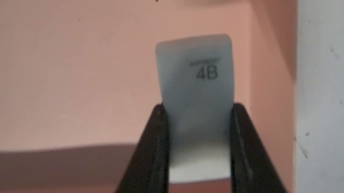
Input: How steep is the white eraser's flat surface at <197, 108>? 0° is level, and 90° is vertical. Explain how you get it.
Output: Normal (right, down, forward): (0.01, 0.41, -0.91)
Up: (-0.02, 0.51, -0.86)
Result: 7°.
